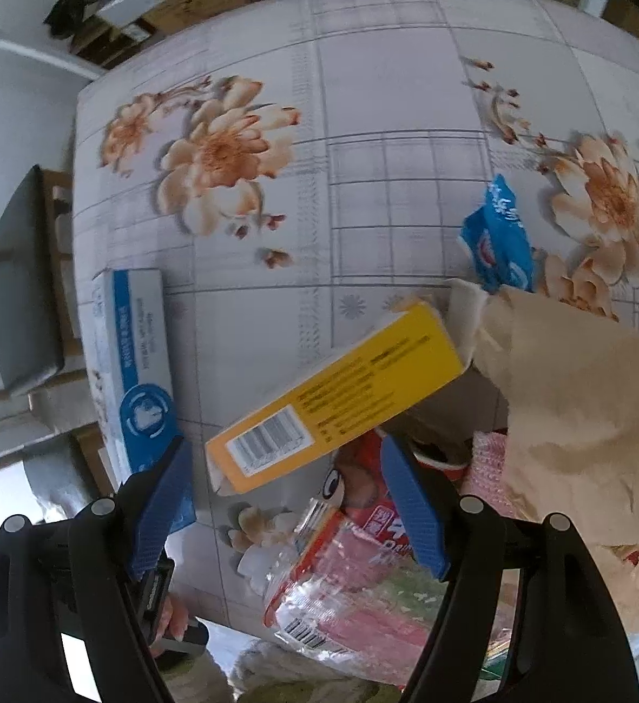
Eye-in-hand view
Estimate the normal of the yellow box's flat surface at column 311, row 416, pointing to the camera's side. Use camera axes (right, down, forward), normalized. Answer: [-0.25, 0.20, -0.95]
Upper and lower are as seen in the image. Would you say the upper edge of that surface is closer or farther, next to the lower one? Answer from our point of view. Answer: closer
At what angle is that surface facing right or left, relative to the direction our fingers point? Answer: 21 degrees left
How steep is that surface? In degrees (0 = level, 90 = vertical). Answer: 5 degrees
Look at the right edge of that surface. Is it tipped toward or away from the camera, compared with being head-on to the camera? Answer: toward the camera
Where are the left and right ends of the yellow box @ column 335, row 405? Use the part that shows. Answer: column 216, row 472 and column 449, row 332
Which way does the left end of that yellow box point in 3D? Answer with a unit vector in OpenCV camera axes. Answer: [-0.78, 0.54, 0.32]
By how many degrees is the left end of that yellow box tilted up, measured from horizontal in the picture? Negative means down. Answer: -31
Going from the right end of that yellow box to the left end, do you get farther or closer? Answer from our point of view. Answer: farther
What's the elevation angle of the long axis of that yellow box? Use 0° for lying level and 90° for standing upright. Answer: 1 degree
